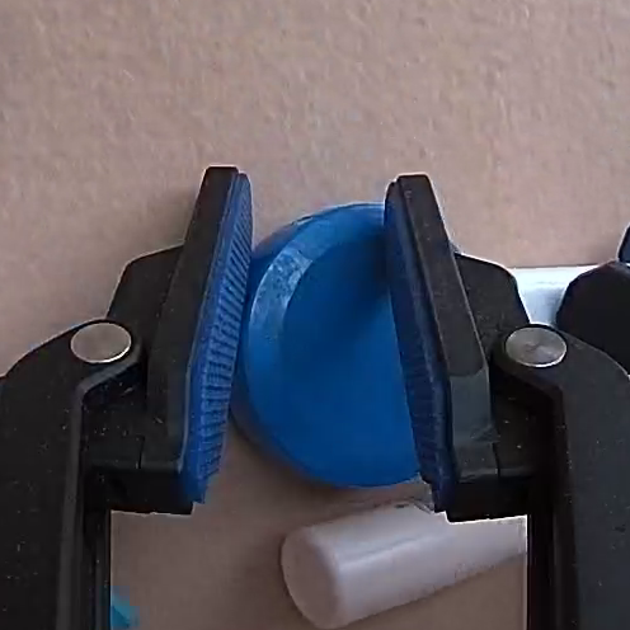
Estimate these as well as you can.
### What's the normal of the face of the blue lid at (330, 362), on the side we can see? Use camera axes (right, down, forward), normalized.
[0.51, 0.16, -0.84]

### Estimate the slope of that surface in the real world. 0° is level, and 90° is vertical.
3 degrees

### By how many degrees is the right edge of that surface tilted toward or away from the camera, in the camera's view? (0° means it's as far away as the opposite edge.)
away from the camera by 33 degrees

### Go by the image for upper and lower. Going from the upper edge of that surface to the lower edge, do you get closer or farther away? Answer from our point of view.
farther away

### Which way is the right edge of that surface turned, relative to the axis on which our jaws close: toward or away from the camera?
away from the camera

